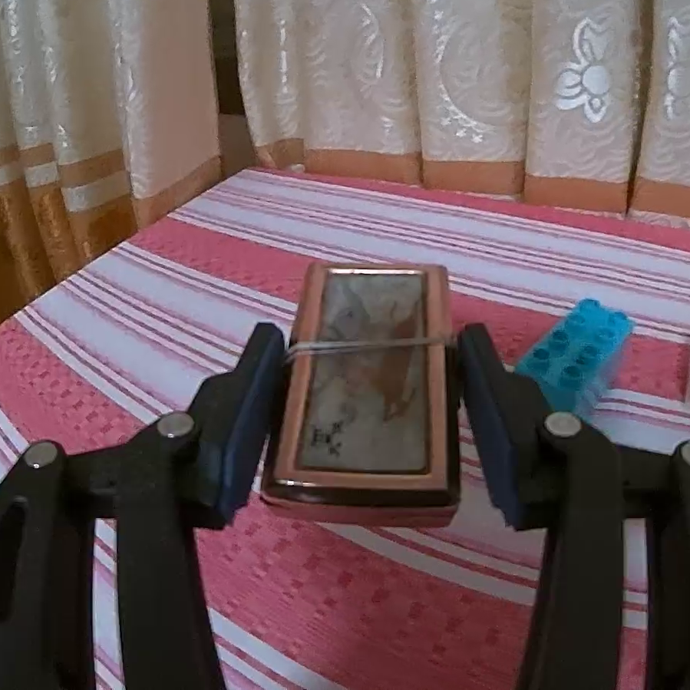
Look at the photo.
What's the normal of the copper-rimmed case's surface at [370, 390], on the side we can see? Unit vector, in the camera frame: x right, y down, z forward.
x=-0.06, y=-0.60, z=-0.79
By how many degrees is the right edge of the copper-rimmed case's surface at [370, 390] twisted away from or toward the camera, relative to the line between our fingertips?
toward by 2°
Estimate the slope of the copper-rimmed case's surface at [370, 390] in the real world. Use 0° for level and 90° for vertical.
11°
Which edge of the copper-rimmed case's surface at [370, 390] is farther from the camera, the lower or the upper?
upper
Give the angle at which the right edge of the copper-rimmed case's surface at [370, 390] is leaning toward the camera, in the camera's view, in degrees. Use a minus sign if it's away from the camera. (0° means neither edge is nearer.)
1
